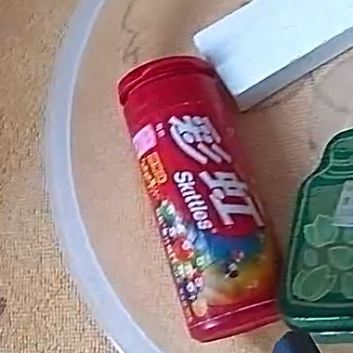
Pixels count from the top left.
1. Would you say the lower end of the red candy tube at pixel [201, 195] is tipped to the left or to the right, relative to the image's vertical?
to the right
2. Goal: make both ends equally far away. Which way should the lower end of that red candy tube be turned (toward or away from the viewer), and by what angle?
turn it away from the viewer by 21°
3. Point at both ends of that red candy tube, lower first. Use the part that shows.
[236, 334] and [162, 57]
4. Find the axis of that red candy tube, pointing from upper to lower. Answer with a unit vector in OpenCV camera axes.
x=0.23, y=0.90, z=-0.38
